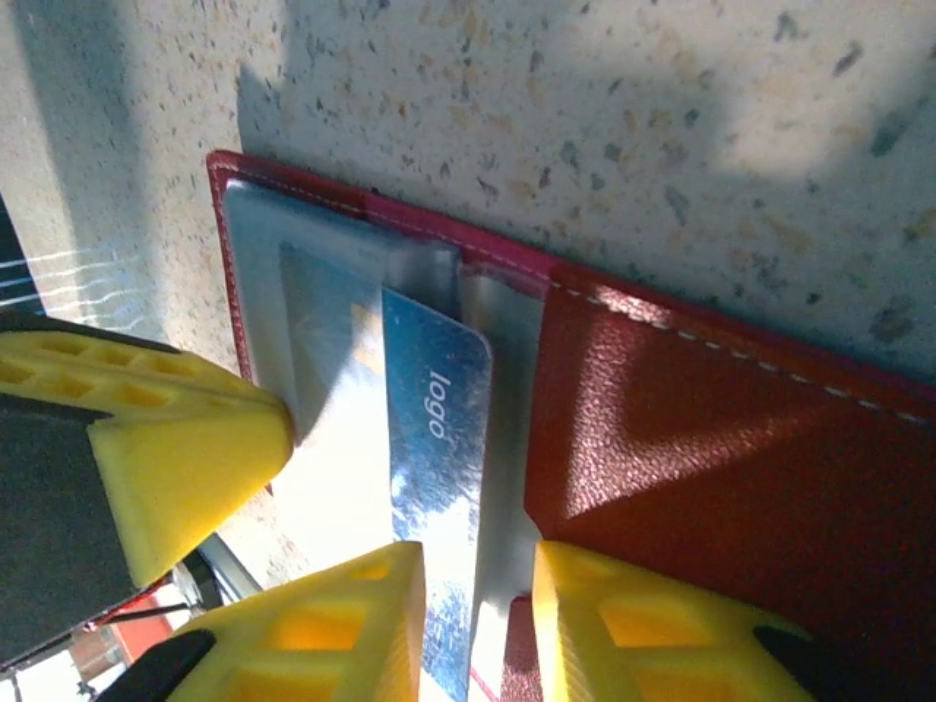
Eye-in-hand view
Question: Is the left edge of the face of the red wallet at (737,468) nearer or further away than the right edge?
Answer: Further away

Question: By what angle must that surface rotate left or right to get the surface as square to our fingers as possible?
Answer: Turn it right by 43°

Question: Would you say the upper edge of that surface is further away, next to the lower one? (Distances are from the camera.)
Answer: Nope

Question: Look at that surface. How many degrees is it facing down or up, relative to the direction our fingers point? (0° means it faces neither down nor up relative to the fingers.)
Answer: Up by 1°

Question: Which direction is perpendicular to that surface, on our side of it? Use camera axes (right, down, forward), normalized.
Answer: (-0.68, 0.32, -0.66)

